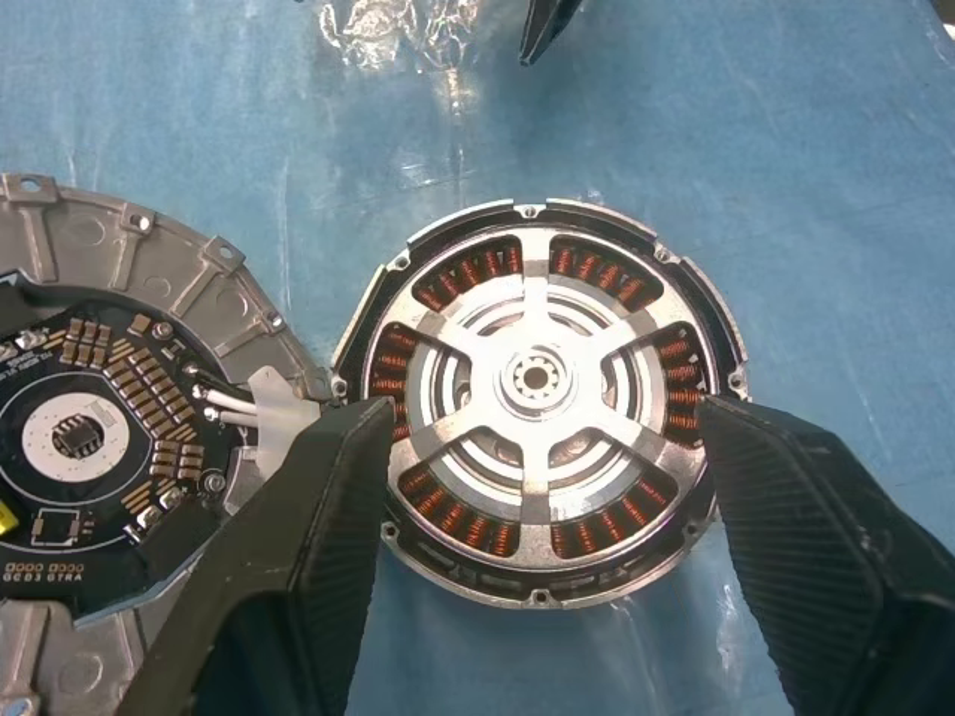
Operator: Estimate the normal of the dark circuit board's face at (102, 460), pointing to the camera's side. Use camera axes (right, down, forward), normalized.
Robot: x=0.62, y=-0.26, z=-0.74
